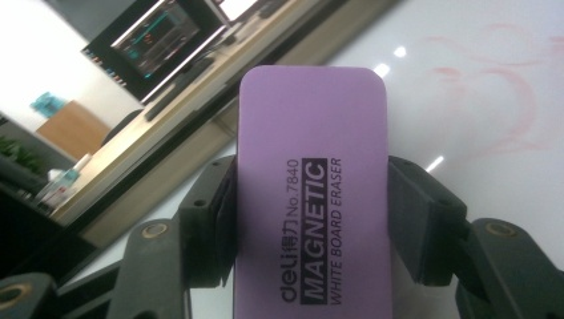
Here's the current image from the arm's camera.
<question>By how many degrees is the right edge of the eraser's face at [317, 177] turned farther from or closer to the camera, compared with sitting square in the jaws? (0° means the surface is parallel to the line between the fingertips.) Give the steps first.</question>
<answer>Normal (right, down, forward): x=-0.09, y=-0.07, z=-0.99
Line between the fingertips: x=1.00, y=0.01, z=0.00
Result: 5 deg closer.</answer>
